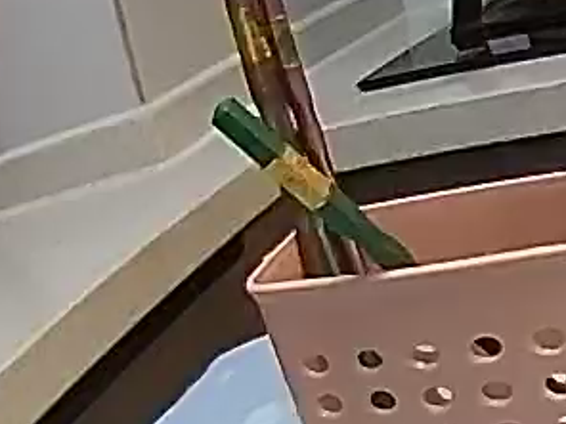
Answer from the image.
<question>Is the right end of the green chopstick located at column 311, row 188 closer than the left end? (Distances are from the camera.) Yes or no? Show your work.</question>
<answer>Ends: right column 408, row 271; left column 215, row 105
Axis, left to right (right, down, forward): x=0.75, y=0.60, z=0.28
Result: No</answer>
